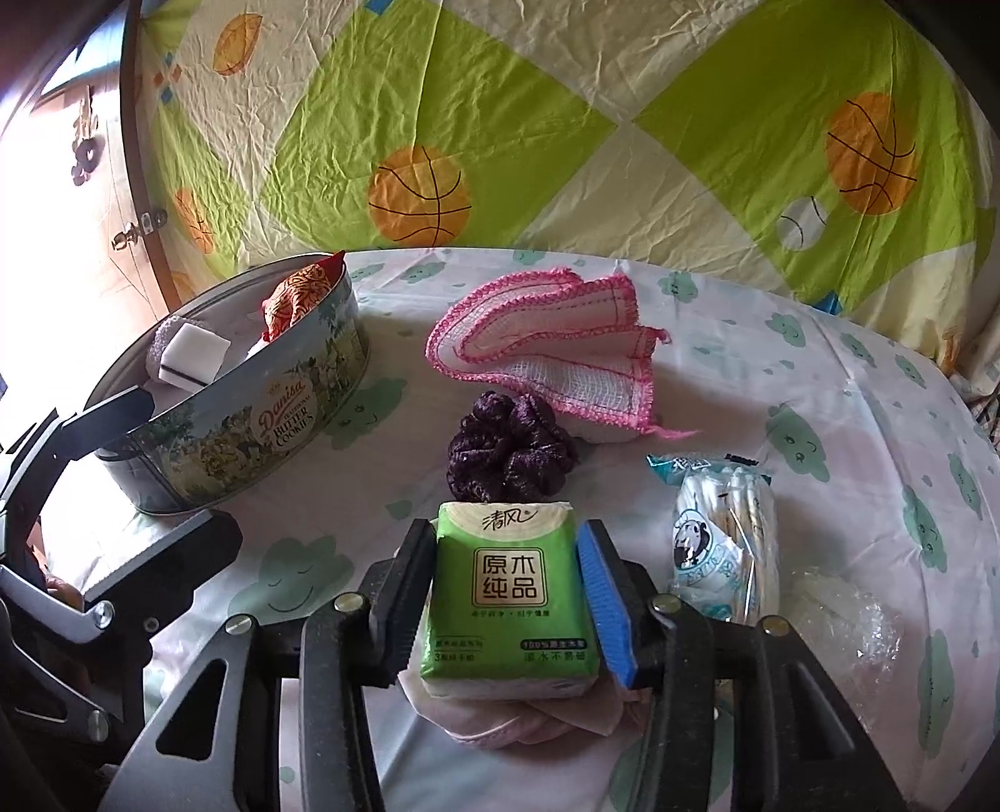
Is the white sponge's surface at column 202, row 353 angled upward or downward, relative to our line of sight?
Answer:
Up
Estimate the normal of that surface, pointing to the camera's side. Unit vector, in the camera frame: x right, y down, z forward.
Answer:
x=0.65, y=-0.59, z=-0.48
